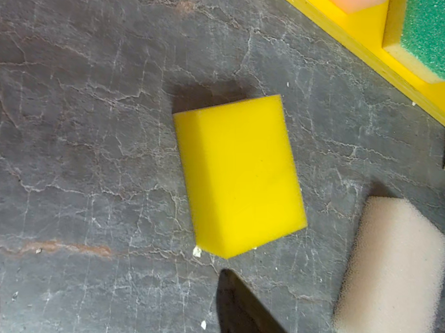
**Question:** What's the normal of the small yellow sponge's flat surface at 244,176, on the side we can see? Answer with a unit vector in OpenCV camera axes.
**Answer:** x=0.63, y=0.02, z=-0.77

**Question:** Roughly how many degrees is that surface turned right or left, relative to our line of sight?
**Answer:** 43° right

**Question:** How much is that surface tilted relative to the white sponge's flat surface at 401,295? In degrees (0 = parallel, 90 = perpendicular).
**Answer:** 2°

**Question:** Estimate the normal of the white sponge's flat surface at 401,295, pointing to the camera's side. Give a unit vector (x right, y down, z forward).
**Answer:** x=0.61, y=0.01, z=-0.79

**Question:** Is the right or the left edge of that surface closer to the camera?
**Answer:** left

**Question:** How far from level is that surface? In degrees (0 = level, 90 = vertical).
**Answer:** 2°

